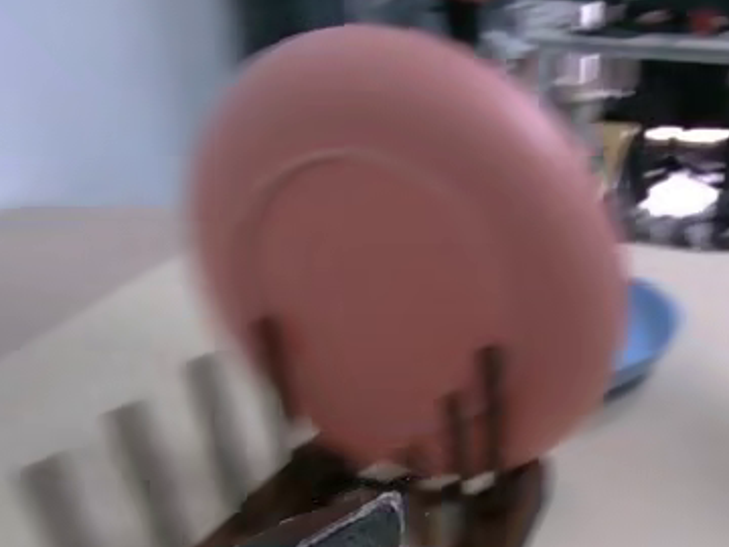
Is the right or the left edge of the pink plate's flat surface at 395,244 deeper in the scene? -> The left edge.
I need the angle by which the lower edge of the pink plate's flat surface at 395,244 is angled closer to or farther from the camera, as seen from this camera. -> Farther from the camera by 22 degrees.
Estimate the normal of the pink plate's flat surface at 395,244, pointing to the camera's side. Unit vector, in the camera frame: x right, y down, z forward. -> (-0.47, 0.36, -0.80)
